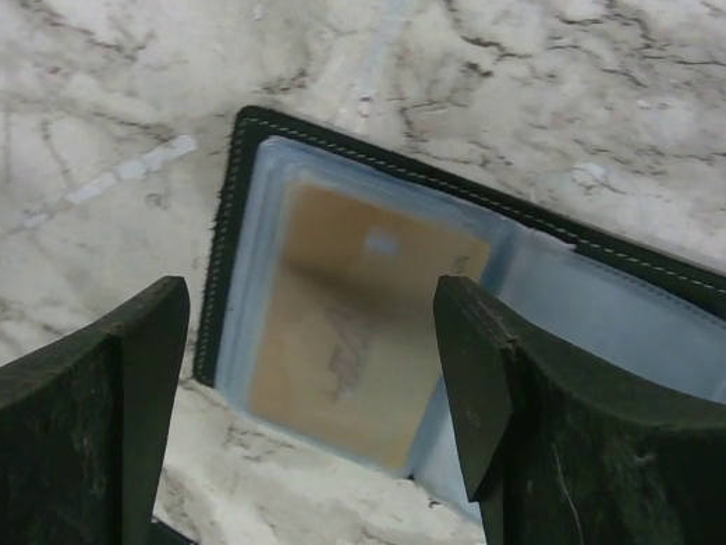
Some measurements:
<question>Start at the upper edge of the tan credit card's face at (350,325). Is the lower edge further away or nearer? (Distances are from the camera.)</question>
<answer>Further away.</answer>
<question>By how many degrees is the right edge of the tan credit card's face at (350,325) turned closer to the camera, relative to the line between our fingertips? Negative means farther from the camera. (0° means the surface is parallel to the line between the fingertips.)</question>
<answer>16</answer>
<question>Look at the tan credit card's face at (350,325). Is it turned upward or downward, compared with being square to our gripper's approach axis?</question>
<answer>Up.</answer>
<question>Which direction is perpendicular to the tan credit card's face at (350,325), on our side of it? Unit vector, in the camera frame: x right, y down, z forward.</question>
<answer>[-0.23, 0.44, -0.87]</answer>
